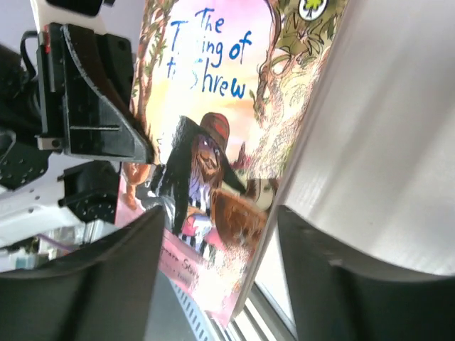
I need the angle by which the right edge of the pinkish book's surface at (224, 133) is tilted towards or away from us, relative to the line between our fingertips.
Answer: 38° towards
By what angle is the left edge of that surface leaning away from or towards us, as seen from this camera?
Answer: 38° away
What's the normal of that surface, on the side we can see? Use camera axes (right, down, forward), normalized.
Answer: (-0.61, 0.12, -0.78)
